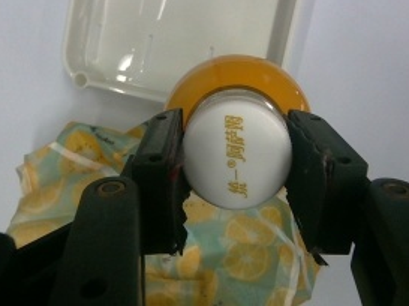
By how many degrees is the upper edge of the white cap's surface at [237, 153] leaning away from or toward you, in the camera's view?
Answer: 17° toward me.
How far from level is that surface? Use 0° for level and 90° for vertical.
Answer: 5°.
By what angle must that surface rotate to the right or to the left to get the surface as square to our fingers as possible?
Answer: Turn it 5° to the right.
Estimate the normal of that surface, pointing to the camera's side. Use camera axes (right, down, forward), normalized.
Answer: (-0.08, 0.28, -0.96)
